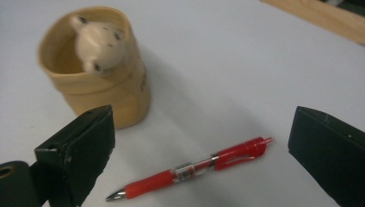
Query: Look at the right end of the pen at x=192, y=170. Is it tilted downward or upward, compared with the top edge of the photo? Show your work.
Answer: Ends: right x=274, y=142; left x=106, y=198
Result: up
